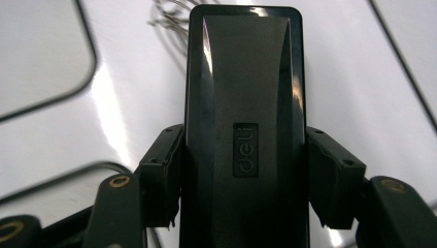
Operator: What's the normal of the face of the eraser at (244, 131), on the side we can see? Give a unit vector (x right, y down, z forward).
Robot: [-0.01, -0.13, -0.99]
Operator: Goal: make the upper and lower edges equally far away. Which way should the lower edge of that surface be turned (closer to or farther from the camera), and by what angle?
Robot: Turn it 6° farther from the camera
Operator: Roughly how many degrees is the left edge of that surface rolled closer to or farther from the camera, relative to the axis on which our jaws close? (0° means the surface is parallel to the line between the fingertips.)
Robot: 1° farther
